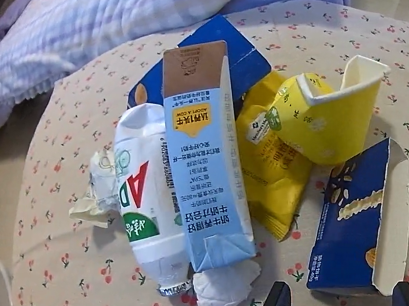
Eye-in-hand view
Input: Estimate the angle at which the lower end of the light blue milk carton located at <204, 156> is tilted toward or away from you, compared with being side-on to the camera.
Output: 6° toward me
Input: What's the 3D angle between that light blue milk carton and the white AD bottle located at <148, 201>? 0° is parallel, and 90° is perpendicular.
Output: 6°
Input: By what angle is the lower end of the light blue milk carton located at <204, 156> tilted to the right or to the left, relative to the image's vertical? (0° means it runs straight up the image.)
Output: 7° to the right
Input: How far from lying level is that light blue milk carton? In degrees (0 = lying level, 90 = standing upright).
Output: 33°
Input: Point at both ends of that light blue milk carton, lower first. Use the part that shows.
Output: <227, 268> and <197, 43>
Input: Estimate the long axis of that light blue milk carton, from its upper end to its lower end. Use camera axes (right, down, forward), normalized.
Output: x=0.16, y=0.98, z=-0.11
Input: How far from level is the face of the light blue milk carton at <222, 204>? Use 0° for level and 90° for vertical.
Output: 36°
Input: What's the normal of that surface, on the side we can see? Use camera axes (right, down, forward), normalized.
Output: x=0.05, y=-0.10, z=-0.99
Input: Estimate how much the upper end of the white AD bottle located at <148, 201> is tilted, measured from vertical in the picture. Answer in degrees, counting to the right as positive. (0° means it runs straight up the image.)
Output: -11
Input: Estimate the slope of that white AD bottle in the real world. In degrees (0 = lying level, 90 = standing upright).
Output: 27°
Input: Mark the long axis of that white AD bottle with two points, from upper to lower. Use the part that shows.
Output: <137, 103> and <175, 297>
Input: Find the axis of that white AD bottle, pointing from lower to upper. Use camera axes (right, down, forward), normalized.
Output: x=-0.19, y=-0.96, z=0.21
